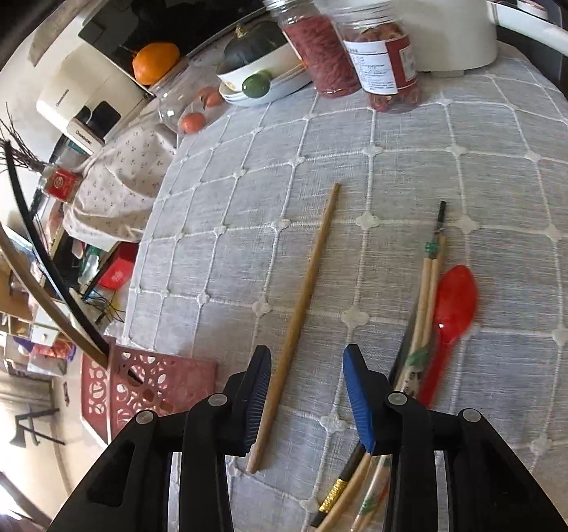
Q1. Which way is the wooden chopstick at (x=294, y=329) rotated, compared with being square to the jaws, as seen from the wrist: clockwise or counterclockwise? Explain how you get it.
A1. Ends: upper (x=338, y=183); lower (x=251, y=473)
Axis, lower to upper (right, down, forward): [0.30, -0.93, 0.21]
Fingers: [0.09, -0.17, 0.98]
Result: CW.

